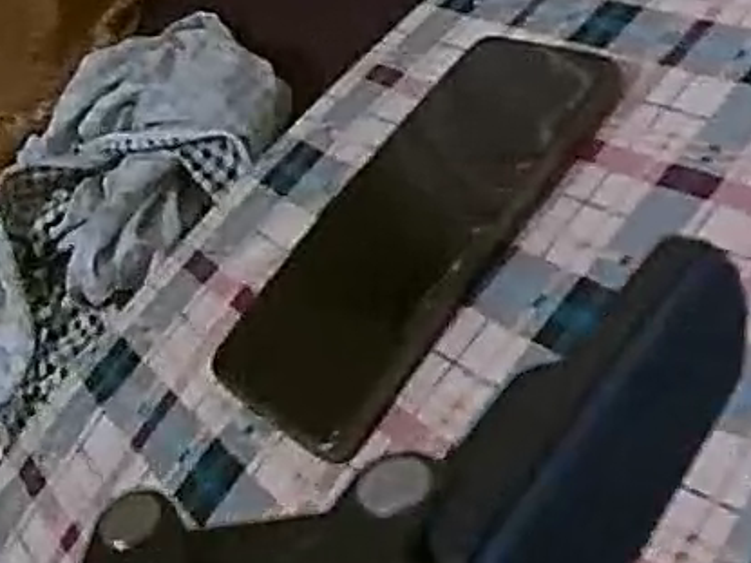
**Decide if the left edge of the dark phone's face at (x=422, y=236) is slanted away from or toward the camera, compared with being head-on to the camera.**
away

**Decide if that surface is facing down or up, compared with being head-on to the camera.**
up

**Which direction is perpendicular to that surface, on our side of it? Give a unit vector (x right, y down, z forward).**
[-0.53, -0.62, -0.58]

